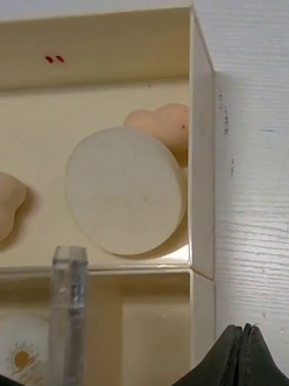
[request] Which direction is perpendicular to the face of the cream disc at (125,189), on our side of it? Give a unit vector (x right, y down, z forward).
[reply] [-0.42, 0.11, -0.90]
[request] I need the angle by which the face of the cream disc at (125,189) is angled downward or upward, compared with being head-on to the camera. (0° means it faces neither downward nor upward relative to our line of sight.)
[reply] 7 deg downward
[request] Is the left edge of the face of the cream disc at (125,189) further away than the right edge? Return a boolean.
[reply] true
